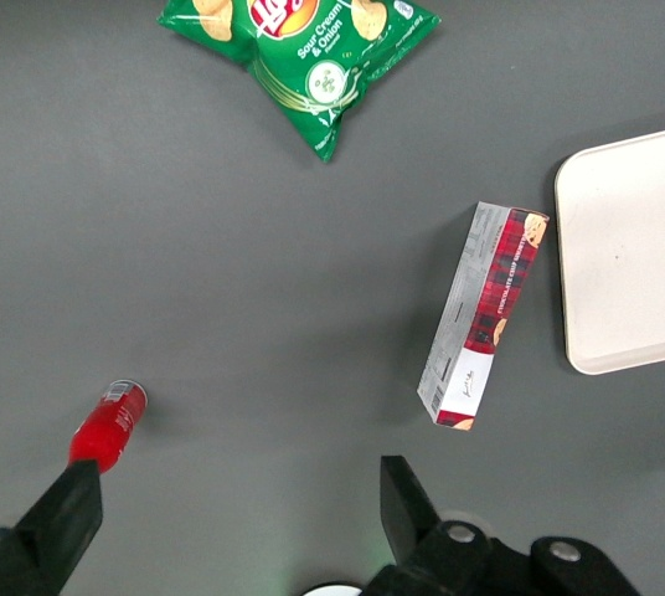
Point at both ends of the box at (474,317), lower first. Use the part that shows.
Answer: (435,422) and (515,207)
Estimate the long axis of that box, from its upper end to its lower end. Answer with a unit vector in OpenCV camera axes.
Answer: [-0.25, 0.93, 0.26]
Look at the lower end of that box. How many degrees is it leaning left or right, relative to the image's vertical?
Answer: 21° left
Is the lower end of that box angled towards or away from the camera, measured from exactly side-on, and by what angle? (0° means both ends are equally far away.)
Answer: 13° away
